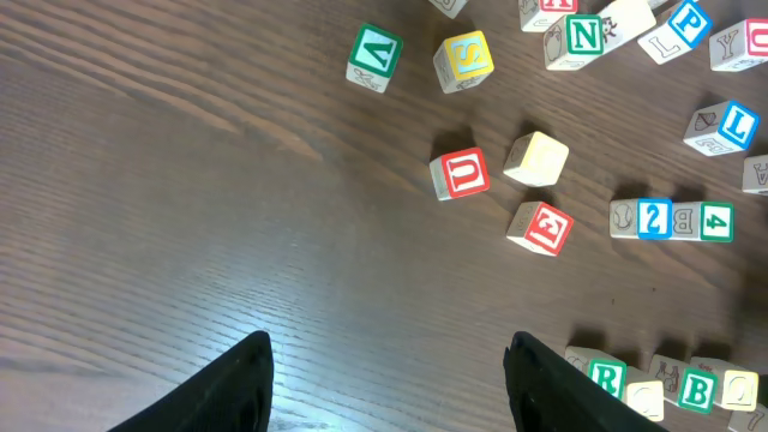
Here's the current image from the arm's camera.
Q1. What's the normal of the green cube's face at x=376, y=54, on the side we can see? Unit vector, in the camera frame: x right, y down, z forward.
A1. (0.13, -0.01, -0.99)

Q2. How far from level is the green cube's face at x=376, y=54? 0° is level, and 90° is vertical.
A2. 1 degree

